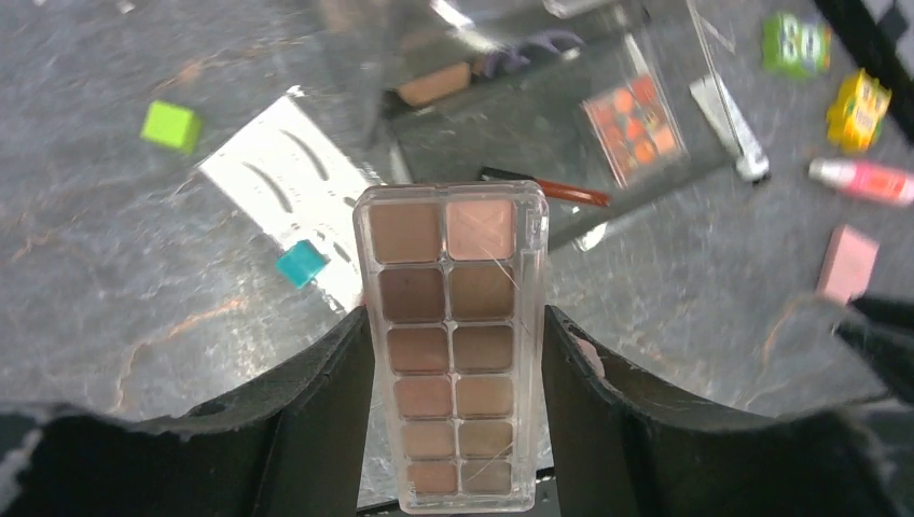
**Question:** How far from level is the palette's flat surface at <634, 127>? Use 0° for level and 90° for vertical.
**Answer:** 4°

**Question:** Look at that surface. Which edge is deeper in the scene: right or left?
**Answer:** Right

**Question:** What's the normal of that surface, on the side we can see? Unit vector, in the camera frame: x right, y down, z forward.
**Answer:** (0.29, 0.04, -0.96)

